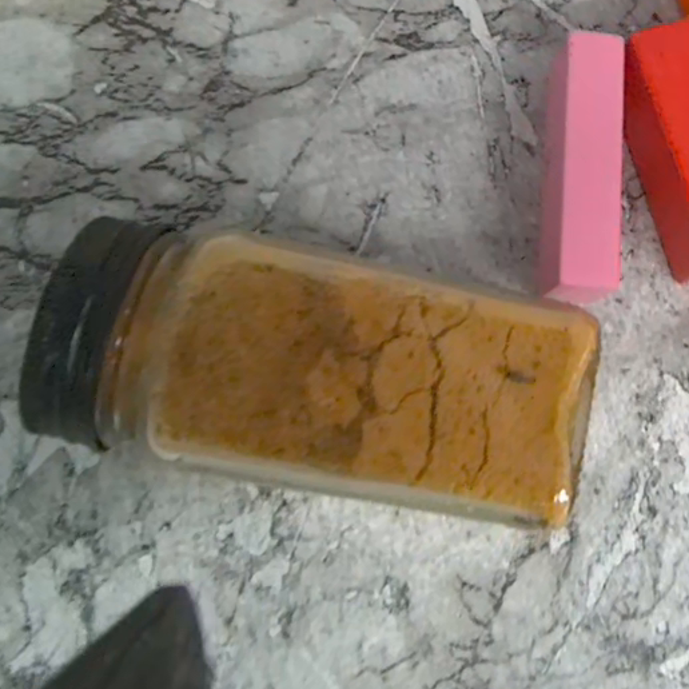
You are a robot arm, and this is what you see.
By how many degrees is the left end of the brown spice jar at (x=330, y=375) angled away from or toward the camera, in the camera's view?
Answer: away from the camera by 2°
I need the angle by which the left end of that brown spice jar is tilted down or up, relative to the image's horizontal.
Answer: up by 12°
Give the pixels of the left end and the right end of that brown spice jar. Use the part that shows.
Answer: (x=36, y=315) and (x=586, y=428)
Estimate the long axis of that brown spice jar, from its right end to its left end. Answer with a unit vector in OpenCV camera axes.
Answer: x=-0.97, y=-0.23, z=0.03
